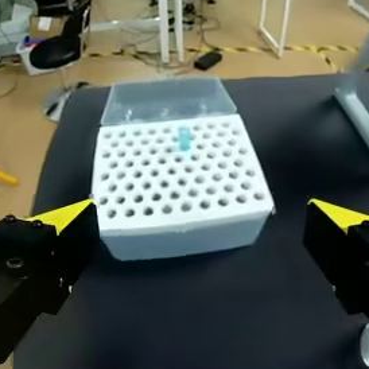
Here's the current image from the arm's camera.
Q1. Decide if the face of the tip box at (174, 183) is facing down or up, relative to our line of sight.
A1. Up.

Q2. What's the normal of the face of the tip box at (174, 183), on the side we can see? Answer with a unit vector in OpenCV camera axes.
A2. [-0.01, -0.57, -0.82]

